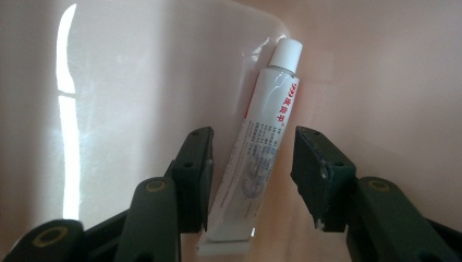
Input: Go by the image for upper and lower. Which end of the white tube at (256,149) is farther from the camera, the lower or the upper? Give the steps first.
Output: Ends: upper (293,40); lower (217,261)
Axis, lower to upper (right, down, forward): x=0.30, y=-0.94, z=-0.15
Result: Lower.
